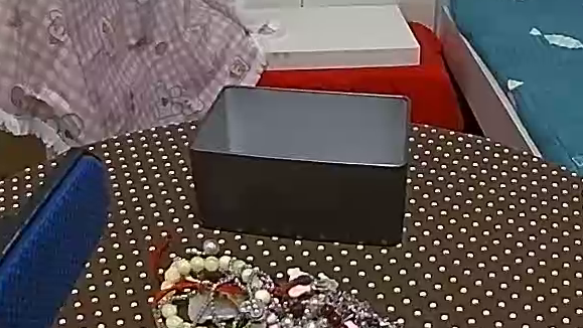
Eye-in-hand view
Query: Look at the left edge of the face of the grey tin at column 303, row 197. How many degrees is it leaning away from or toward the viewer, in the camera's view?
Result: Away by 12°
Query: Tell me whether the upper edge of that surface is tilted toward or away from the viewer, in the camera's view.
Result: Toward
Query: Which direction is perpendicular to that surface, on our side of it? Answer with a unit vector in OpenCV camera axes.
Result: (-0.18, 0.56, -0.81)
